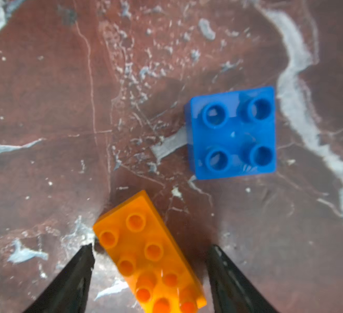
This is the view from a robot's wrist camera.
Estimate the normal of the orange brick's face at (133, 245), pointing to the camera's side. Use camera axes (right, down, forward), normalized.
(0.09, 0.08, -0.99)
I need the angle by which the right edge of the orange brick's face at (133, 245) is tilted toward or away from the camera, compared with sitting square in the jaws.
2° toward
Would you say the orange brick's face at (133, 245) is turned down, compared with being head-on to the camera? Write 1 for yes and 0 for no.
1
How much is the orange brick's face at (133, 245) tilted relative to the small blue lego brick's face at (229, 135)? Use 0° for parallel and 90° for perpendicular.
3°
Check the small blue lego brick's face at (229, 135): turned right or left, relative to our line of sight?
Right
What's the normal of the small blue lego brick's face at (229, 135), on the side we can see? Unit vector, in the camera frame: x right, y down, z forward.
(0.08, 0.14, -0.99)
